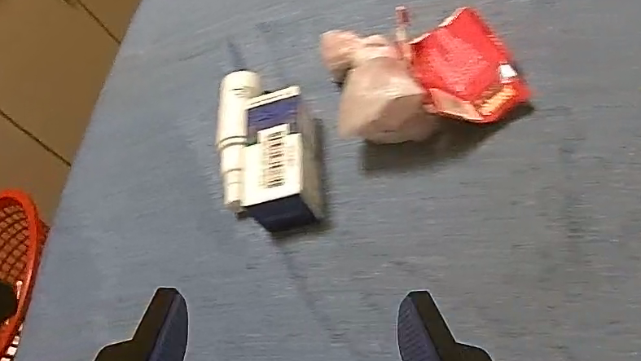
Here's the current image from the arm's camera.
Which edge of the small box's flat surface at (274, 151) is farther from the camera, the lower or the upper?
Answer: The upper edge
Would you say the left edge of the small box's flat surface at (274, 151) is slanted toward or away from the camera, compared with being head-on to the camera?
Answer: Away from the camera
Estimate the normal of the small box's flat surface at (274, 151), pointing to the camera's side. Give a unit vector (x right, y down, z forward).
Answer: [-0.35, -0.47, -0.81]
